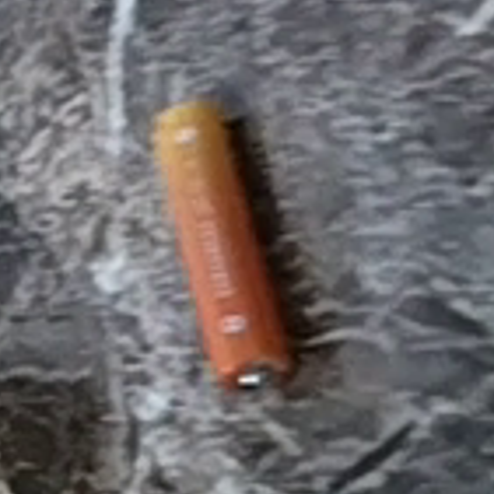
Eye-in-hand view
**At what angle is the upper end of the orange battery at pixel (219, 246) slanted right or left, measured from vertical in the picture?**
left by 16°

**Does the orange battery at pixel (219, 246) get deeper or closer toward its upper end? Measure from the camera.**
deeper

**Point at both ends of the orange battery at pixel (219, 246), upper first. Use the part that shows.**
(180, 105) and (262, 386)

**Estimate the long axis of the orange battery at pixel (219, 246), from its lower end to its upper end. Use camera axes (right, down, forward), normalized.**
x=-0.27, y=-0.81, z=0.52

